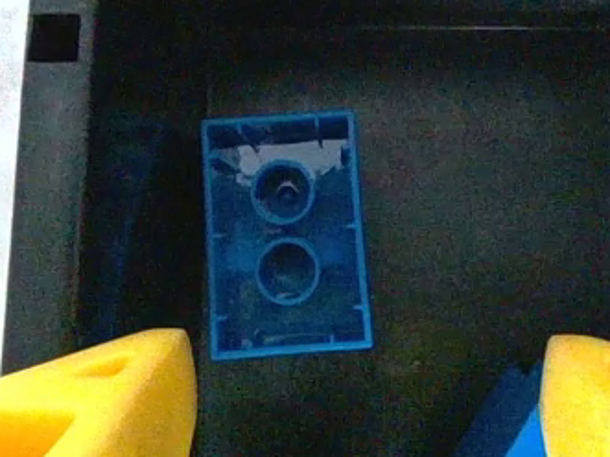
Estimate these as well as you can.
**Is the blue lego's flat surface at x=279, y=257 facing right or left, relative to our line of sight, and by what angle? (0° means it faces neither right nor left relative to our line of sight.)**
6 degrees left.

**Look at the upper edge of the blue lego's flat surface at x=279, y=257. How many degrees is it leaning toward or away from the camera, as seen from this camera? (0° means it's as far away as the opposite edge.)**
4 degrees toward.

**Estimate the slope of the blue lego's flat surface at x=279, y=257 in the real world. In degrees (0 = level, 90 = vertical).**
3 degrees.

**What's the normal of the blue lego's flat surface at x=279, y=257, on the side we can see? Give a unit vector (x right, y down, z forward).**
x=-0.06, y=0.03, z=-1.00

